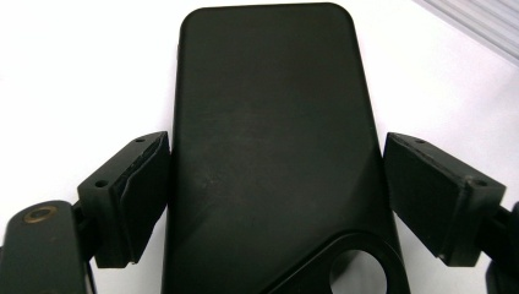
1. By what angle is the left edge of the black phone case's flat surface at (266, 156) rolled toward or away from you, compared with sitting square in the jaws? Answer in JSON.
{"direction": "toward", "degrees": 1}
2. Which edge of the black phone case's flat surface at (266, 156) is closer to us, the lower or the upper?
Lower
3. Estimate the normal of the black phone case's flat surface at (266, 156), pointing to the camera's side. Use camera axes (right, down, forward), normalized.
(0.01, -0.31, -0.95)
